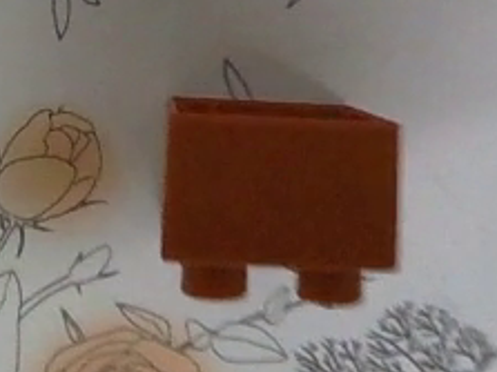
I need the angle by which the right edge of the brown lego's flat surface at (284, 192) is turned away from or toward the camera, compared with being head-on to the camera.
Away from the camera by 7°.
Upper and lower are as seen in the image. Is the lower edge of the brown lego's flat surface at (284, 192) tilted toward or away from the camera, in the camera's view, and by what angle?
Away from the camera by 9°.
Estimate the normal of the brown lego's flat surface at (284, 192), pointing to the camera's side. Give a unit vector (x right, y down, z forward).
x=0.09, y=0.15, z=-0.99
